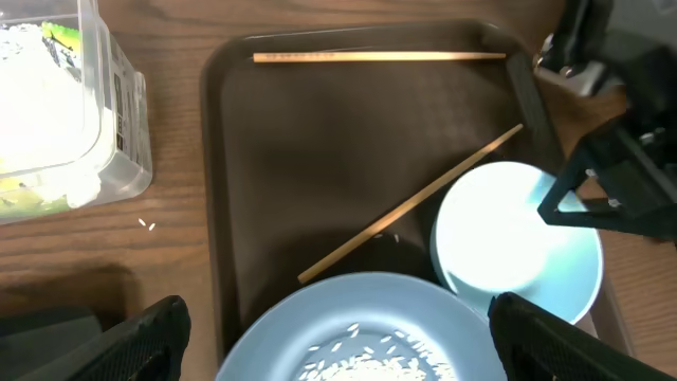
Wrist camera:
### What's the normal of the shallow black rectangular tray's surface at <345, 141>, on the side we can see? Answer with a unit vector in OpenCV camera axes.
x=0.08, y=-0.27, z=-0.96

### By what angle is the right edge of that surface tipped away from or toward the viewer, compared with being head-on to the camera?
6° away

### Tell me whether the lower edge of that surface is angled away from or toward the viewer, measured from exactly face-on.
toward

